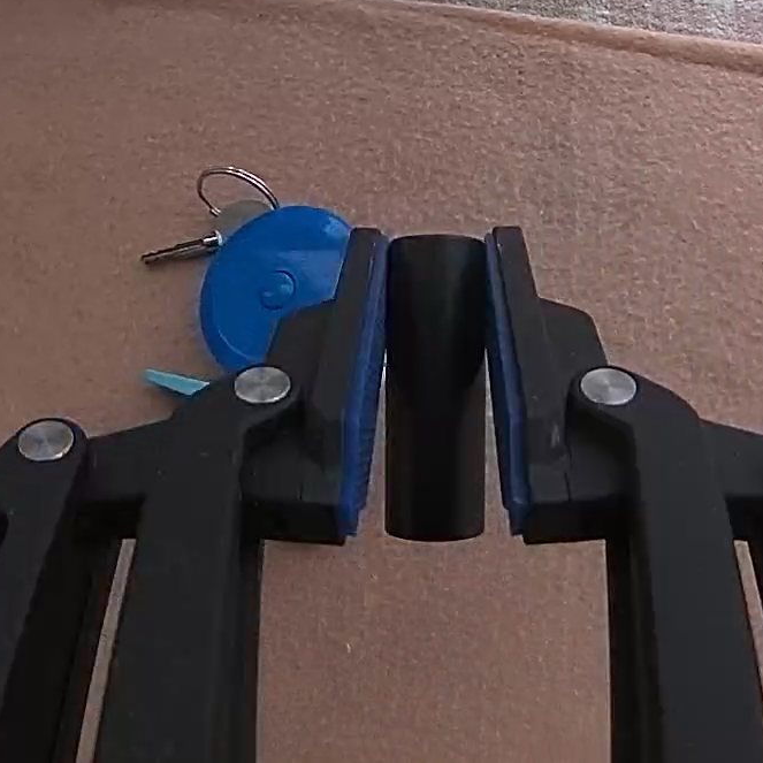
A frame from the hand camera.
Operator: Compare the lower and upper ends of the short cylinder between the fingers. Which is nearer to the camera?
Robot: Upper.
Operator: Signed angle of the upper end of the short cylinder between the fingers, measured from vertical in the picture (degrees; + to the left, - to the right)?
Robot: 1
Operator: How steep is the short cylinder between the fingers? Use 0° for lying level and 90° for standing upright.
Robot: 15°.
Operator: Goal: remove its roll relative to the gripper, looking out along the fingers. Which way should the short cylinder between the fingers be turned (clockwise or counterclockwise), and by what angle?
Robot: Turn it CW by 2°.
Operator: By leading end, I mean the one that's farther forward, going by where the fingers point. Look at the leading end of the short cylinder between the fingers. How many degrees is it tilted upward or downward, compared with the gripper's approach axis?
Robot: Up by 57°.
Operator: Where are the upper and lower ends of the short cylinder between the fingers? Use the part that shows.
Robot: column 430, row 235 and column 437, row 541
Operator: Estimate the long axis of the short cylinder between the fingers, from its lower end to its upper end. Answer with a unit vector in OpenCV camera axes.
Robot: [-0.01, -0.99, -0.13]
